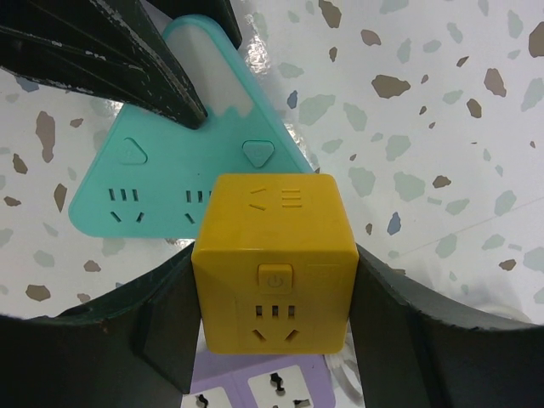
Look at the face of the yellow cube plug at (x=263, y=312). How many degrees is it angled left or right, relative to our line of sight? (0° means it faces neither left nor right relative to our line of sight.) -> Left by 3 deg
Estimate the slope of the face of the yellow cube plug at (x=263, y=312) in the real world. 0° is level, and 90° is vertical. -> 18 deg
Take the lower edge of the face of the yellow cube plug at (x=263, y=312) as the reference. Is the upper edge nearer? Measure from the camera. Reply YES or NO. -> YES
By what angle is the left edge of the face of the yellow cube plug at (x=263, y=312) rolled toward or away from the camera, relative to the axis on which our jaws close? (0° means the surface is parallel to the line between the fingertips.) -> 0 deg
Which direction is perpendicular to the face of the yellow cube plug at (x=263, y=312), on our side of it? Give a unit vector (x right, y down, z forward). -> x=-0.02, y=0.46, z=-0.89
